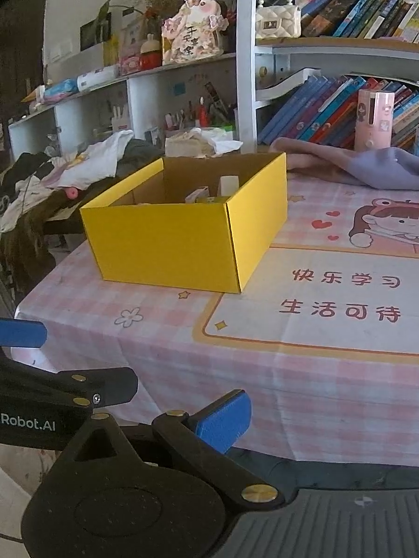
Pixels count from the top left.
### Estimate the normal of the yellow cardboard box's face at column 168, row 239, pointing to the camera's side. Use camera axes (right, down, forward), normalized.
(-0.41, 0.58, -0.70)

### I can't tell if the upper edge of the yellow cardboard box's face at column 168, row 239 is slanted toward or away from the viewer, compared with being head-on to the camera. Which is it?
Toward.

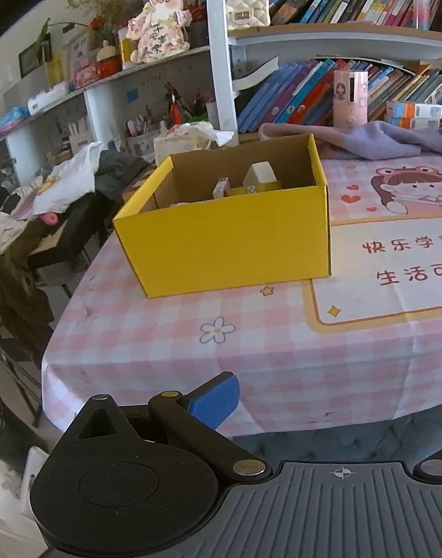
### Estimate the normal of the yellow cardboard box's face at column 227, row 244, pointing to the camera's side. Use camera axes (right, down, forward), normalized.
(-0.12, 0.66, -0.75)

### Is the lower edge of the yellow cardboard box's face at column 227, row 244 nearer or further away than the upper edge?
Further away.

